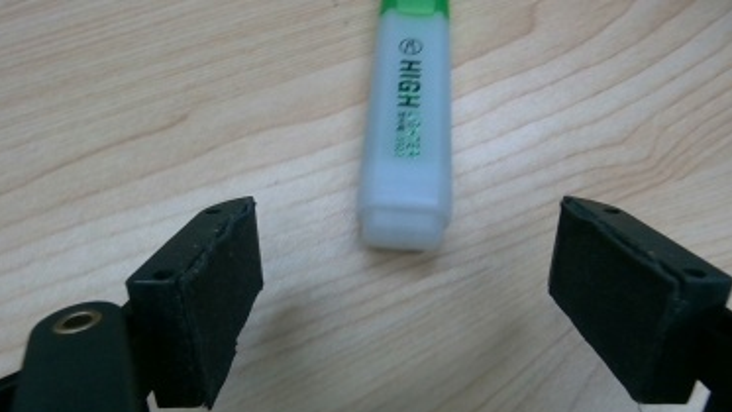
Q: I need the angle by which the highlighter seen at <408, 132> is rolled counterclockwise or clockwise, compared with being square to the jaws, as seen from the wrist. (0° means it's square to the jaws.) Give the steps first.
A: Ends: upper <411, 0>; lower <405, 249>
Axis, lower to upper (right, down, forward): x=0.06, y=-0.88, z=0.47
Fingers: x=0.03, y=-0.23, z=0.97
Result: clockwise by 4 degrees
